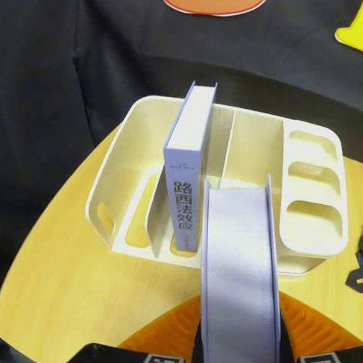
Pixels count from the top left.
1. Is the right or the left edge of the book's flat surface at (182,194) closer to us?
Right
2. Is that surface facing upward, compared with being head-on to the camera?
No
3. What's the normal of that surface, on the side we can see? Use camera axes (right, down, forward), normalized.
[-0.17, 0.70, -0.70]
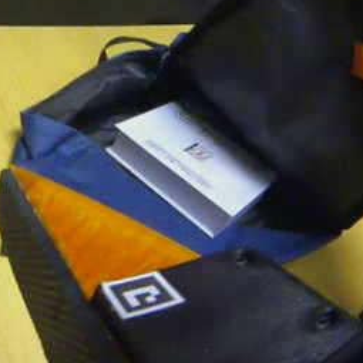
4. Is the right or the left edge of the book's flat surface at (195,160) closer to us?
Left
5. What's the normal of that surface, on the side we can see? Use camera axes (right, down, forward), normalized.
[0.39, -0.65, -0.65]
